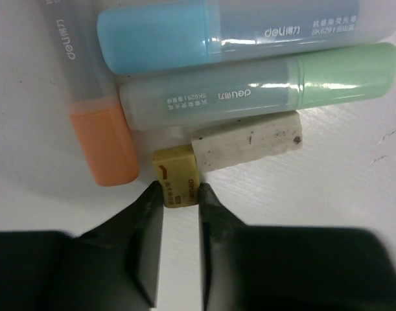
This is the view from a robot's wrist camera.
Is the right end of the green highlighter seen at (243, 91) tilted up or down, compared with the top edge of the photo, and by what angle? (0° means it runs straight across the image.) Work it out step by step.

Ends: right (395, 68); left (123, 110)
Result: 9° up

